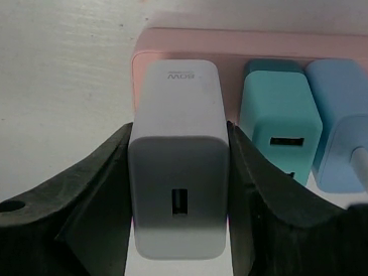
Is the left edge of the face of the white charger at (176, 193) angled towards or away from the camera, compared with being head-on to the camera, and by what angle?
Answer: Towards the camera by 2°.
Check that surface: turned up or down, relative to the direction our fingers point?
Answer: Up.
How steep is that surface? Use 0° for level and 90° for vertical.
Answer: 9°.
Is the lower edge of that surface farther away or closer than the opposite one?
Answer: Farther away.
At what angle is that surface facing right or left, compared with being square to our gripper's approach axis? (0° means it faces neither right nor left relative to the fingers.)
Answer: Right by 5°.
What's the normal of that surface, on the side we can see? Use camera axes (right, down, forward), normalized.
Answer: [0.04, 0.53, -0.84]
